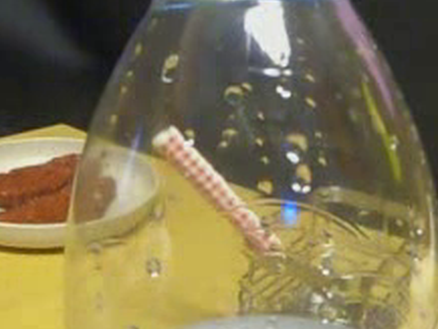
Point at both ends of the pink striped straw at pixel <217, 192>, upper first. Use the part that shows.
<160, 131> and <276, 253>

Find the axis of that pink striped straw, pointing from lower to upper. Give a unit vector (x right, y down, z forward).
x=-0.64, y=-0.77, z=0.06

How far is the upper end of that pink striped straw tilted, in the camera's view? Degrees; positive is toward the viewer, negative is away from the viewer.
-1

